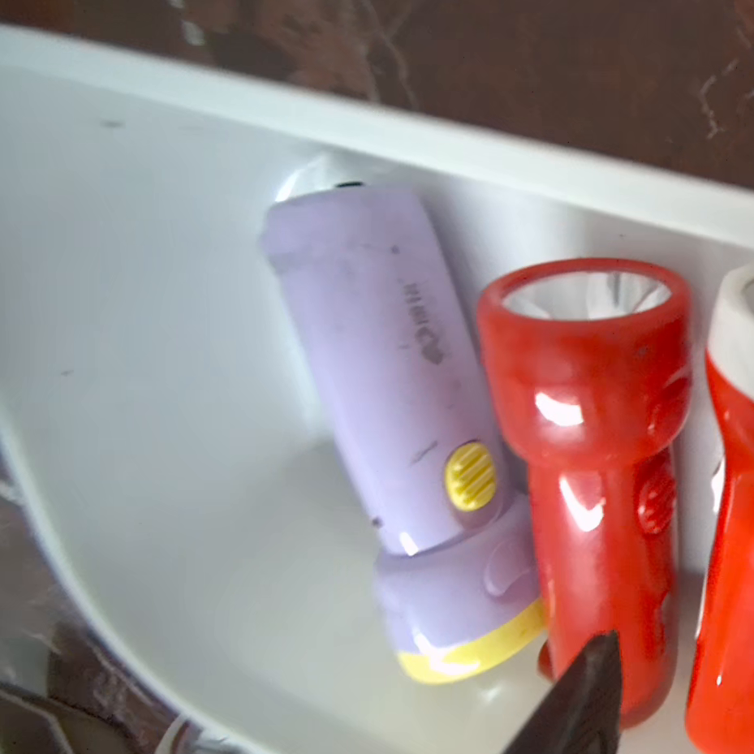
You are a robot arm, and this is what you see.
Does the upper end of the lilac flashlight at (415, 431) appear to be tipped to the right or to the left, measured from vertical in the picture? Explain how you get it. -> Ends: upper (343, 185); lower (485, 670)
Result: Left.
